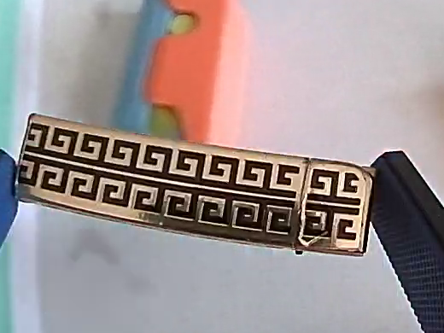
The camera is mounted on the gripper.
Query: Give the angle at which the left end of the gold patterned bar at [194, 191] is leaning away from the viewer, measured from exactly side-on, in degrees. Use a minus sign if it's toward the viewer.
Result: 5
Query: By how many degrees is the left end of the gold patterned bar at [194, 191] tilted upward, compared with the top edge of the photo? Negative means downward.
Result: 10
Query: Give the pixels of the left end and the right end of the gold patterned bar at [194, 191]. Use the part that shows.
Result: [20, 152] and [370, 216]
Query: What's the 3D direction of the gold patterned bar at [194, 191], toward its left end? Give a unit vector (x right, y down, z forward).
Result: (-0.98, -0.17, 0.04)
